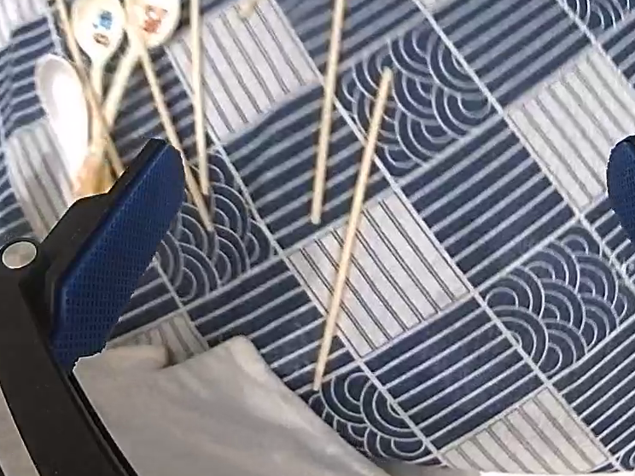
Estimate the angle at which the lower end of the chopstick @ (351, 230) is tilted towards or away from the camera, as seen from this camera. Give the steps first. Ends: lower (316, 388); upper (387, 68)
Axis, upper to lower (right, down, forward): (-0.22, 0.97, 0.09)
Result: 4° away from the camera.
